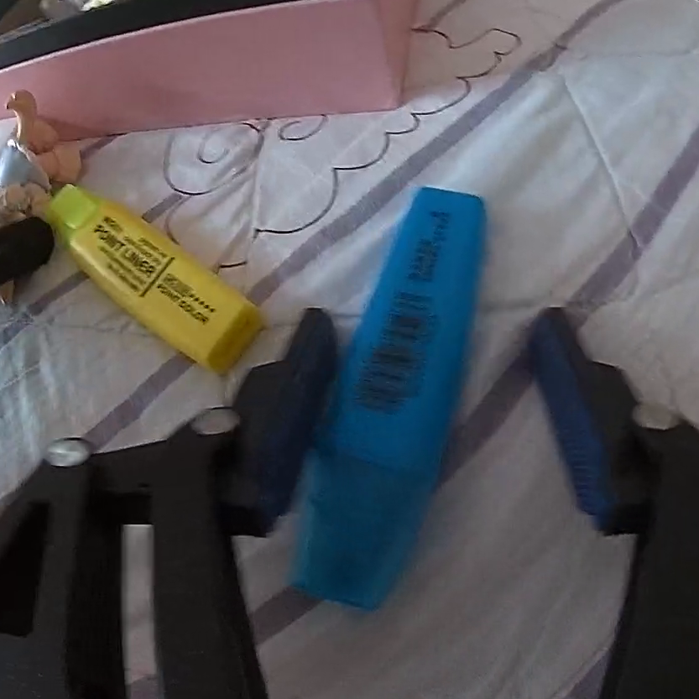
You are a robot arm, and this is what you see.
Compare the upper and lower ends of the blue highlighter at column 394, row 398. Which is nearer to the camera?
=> lower
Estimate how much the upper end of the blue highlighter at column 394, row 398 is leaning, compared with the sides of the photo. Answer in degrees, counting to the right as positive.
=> 15
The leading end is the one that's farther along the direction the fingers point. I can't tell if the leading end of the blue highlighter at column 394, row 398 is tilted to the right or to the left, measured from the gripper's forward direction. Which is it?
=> right
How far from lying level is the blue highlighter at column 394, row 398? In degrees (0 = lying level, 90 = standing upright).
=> 1°
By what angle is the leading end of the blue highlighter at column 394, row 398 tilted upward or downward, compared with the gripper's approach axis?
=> up by 34°
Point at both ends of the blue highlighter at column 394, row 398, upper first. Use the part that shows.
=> column 451, row 189 and column 337, row 602
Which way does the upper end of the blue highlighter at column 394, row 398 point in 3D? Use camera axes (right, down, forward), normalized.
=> [0.30, -0.88, 0.36]
